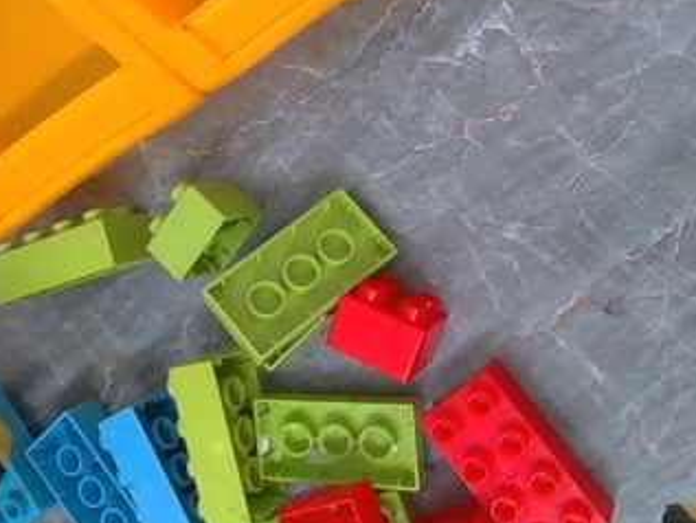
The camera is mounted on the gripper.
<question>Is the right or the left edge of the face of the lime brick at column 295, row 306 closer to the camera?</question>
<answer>The left edge.</answer>
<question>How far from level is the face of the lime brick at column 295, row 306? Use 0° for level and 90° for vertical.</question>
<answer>43 deg.</answer>
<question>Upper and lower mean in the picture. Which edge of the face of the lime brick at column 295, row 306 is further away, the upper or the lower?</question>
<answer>The upper edge.</answer>
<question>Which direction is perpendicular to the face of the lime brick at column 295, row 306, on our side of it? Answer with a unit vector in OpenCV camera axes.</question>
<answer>x=0.20, y=-0.35, z=-0.91</answer>
